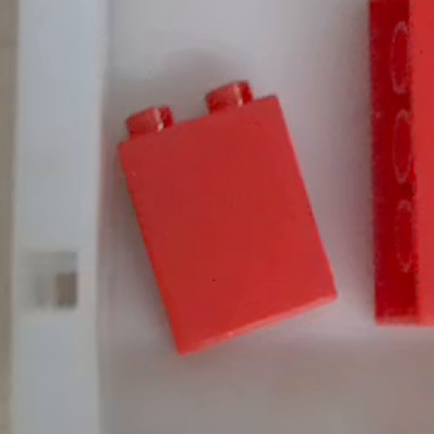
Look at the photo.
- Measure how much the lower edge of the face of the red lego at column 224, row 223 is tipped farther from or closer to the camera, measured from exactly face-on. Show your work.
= Normal (right, down, forward): x=0.01, y=-0.09, z=-1.00
Result: closer by 5 degrees
